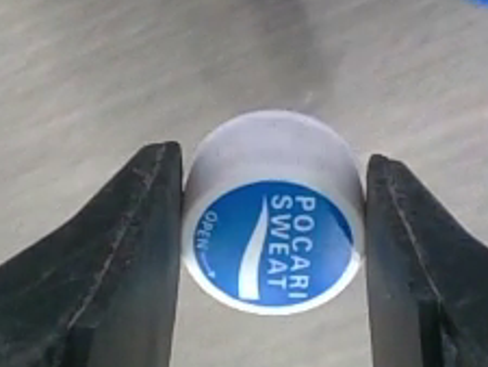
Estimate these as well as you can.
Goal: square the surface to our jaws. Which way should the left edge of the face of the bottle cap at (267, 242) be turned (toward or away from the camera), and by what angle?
turn it away from the camera by 2°
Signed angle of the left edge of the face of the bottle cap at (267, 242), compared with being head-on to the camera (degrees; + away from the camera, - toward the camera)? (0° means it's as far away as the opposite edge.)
0
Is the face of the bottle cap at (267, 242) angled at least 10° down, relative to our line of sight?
yes
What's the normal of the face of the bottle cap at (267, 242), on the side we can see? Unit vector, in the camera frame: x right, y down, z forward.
(-0.02, 0.37, -0.93)
